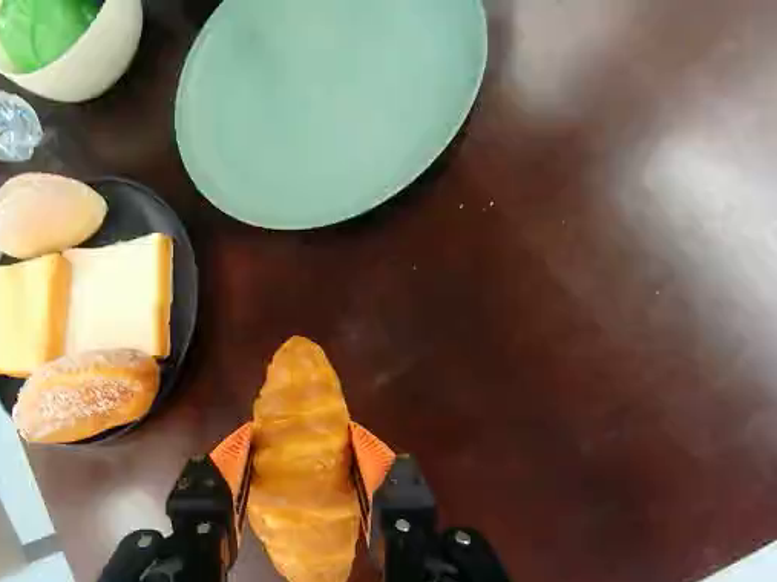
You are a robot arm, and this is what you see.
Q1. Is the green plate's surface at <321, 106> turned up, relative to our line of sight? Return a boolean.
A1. True

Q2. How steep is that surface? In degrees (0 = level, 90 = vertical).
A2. 0 deg

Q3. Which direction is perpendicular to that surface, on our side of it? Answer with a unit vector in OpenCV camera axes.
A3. (-0.06, -0.31, -0.95)

